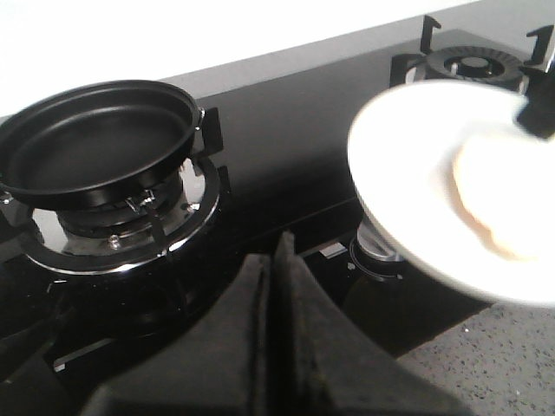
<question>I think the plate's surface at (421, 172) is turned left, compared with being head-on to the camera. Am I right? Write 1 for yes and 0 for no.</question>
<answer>0</answer>
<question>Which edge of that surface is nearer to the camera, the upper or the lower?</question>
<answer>The lower edge</answer>
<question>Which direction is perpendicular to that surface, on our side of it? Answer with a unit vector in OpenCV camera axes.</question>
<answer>[0.13, -0.57, -0.81]</answer>
